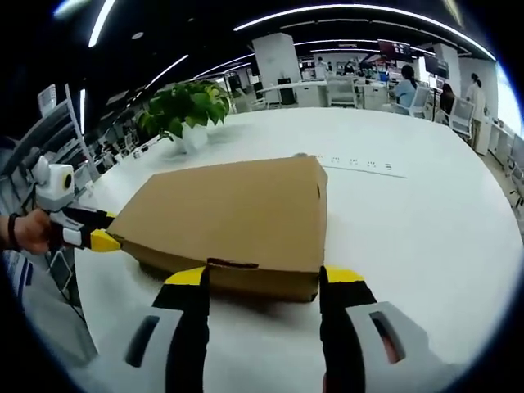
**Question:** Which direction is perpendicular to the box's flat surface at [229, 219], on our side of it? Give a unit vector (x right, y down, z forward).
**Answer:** [-0.21, -0.75, -0.62]

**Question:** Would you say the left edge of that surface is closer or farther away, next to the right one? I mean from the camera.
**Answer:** Farther away.

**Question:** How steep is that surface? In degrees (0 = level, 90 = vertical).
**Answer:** 0°.

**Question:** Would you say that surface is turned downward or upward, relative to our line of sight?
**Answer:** Up.

